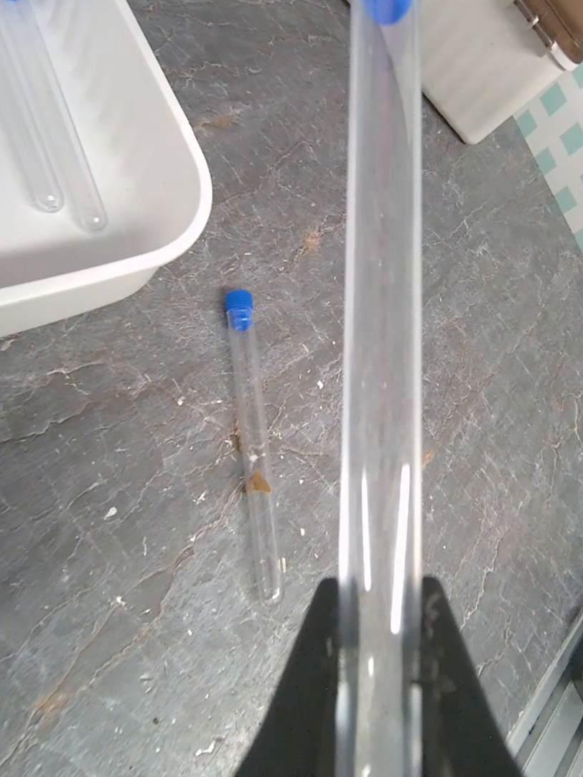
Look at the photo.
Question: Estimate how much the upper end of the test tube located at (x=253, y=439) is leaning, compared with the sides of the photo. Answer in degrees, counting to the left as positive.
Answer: 6

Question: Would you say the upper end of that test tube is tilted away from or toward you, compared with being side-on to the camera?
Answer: away from me

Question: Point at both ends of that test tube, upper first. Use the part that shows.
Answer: (x=236, y=290) and (x=271, y=602)

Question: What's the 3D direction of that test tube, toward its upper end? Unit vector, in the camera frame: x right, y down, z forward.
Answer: (-0.15, -0.95, 0.27)

